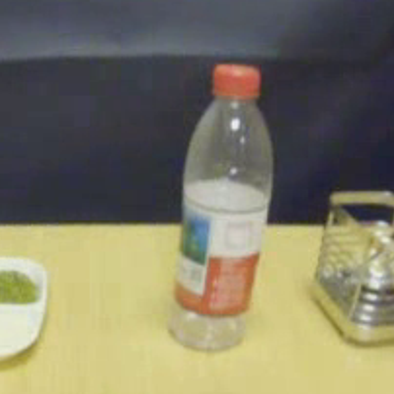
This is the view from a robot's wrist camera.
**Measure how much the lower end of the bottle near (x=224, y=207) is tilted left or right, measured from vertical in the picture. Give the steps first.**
Ends: lower (x=202, y=349); upper (x=236, y=64)
Result: Left by 7°

